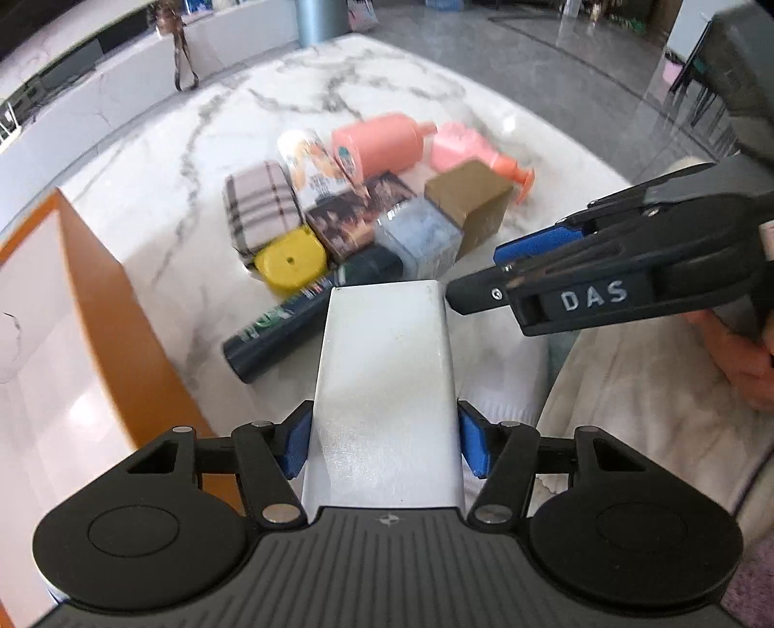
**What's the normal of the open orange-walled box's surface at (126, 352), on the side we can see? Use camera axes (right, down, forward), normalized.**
x=0.71, y=-0.63, z=0.32

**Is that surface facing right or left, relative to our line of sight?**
right

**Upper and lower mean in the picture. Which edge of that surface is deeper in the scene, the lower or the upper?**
upper

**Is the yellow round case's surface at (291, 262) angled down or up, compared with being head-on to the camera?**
up

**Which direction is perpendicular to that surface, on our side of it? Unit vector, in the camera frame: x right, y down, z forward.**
x=0.02, y=-0.44, z=-0.90

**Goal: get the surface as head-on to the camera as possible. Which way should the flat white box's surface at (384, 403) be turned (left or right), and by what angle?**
turn it right by 8 deg

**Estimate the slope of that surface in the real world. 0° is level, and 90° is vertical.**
15 deg

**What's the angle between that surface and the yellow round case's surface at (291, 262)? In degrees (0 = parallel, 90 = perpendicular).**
15 deg

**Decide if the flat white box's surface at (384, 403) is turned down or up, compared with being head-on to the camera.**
up

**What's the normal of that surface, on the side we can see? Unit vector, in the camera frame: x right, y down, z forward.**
x=-0.12, y=-0.63, z=-0.77

